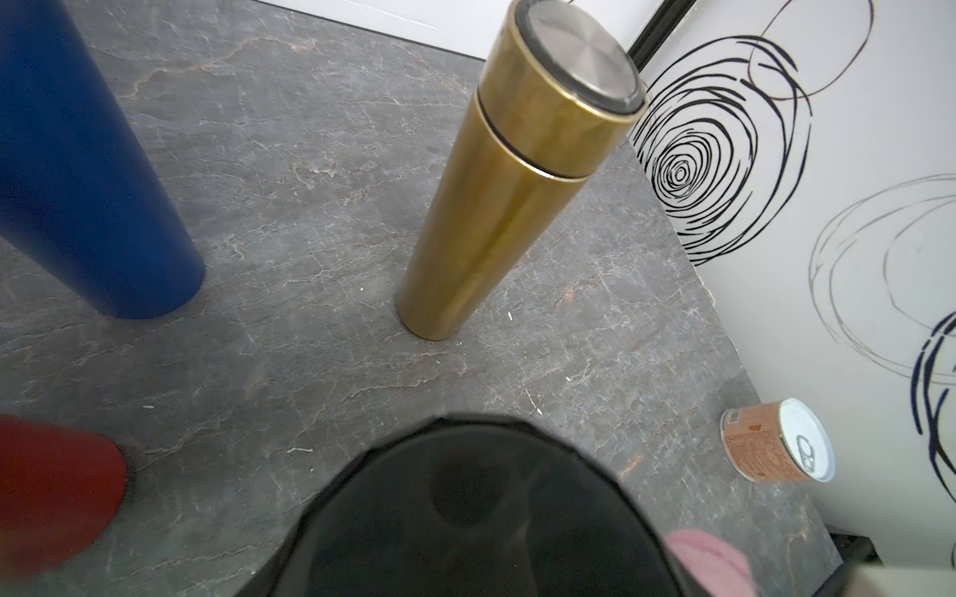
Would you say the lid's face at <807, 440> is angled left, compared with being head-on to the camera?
no
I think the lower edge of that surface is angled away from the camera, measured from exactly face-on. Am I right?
no
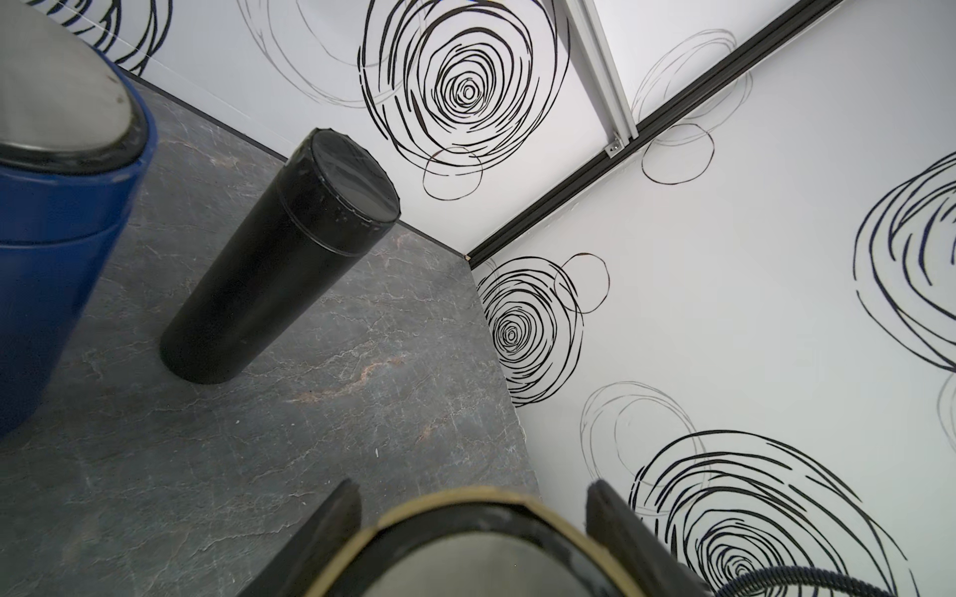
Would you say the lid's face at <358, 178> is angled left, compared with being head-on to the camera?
no
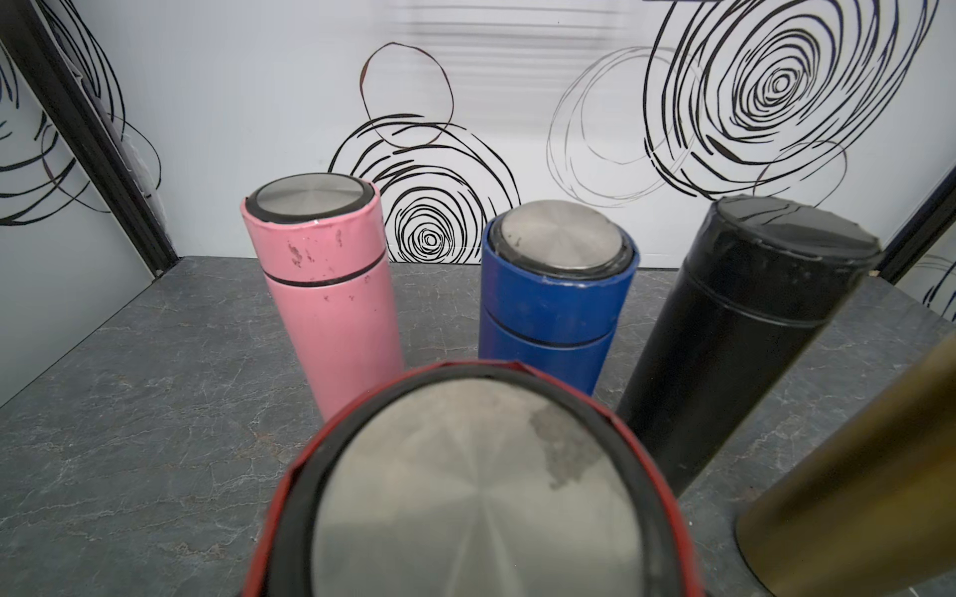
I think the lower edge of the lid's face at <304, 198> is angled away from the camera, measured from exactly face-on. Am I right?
no
